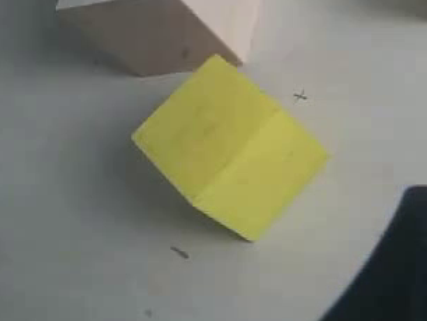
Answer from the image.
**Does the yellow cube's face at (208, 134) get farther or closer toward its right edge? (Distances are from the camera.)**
closer

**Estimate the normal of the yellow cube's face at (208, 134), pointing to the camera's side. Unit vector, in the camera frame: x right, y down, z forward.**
[-0.53, -0.40, -0.74]

